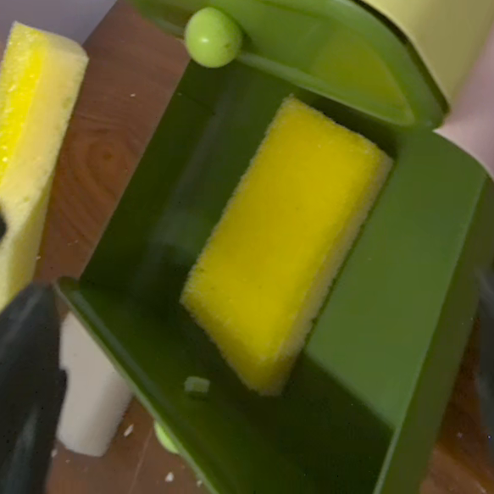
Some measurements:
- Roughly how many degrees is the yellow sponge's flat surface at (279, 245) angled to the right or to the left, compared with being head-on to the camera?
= 23 degrees to the left
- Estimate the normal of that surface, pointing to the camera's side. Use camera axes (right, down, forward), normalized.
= [-0.44, -0.06, -0.90]
